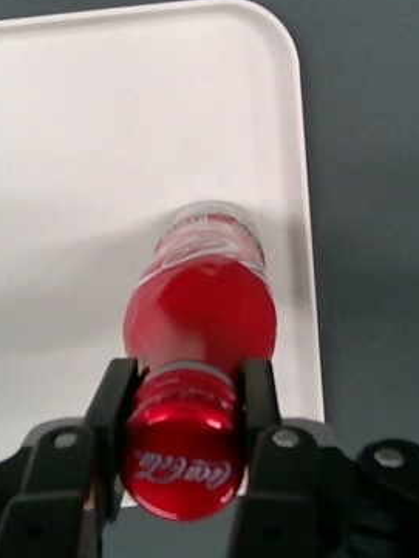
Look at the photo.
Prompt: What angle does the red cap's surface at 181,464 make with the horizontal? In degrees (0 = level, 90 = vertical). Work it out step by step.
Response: Normal (right, down, forward): [0.06, 0.25, -0.97]
Up: [0.02, 0.36, -0.93]
Result: 7 degrees

